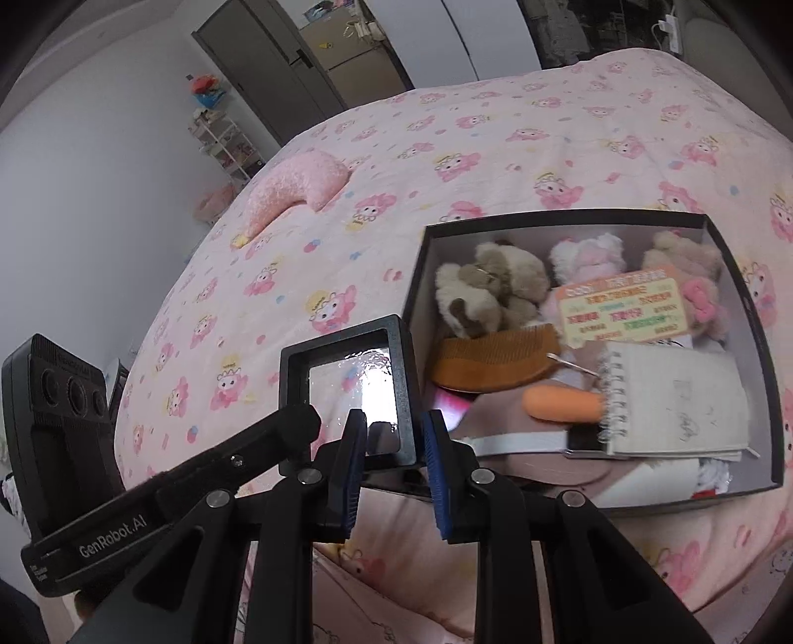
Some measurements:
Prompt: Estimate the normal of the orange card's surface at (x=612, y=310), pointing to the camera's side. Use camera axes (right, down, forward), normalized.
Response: [-0.48, -0.22, -0.85]

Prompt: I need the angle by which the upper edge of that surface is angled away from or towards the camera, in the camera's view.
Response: 15 degrees away.

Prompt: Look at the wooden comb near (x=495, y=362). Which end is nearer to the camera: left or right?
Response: Right.

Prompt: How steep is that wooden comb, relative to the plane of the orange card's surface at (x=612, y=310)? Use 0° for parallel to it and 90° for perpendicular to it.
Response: 20 degrees.

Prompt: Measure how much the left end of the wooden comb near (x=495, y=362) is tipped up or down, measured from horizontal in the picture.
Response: 10 degrees down.

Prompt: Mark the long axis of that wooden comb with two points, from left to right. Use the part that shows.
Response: (x=429, y=373) and (x=561, y=350)

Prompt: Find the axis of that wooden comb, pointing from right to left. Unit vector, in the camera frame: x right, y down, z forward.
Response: [-0.65, 0.23, 0.72]

